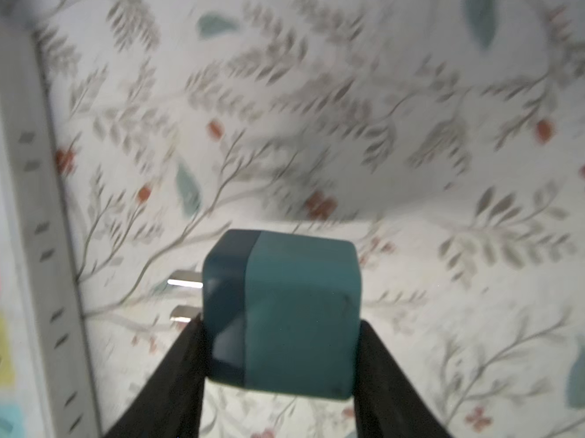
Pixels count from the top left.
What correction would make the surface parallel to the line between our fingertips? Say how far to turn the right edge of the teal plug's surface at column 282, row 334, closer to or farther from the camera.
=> turn it 5° farther from the camera
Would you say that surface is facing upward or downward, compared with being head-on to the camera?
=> downward
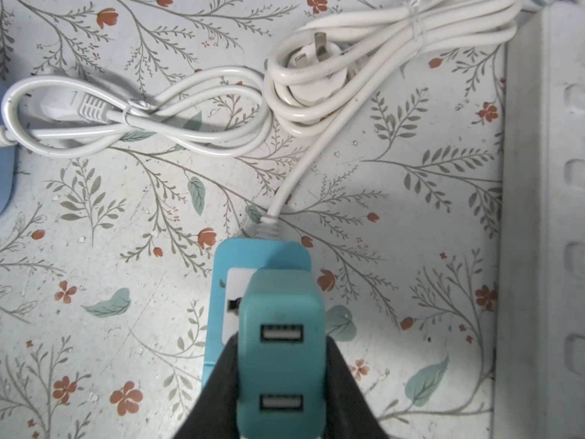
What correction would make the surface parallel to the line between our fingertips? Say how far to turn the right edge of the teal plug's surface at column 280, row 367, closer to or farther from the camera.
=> 0°
